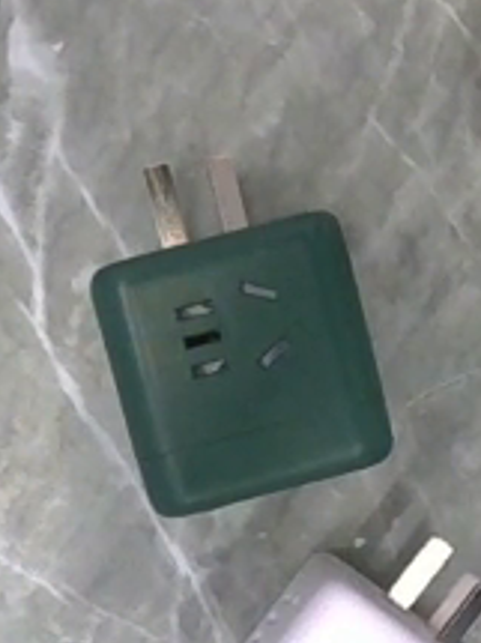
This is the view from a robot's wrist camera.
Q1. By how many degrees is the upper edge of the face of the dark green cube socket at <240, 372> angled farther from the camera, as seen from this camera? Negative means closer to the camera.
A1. 1

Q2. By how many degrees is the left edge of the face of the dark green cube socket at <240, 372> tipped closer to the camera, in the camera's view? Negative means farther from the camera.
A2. 1

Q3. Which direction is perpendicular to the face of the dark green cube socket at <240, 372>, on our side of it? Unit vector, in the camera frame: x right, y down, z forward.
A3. x=0.01, y=-0.05, z=-1.00

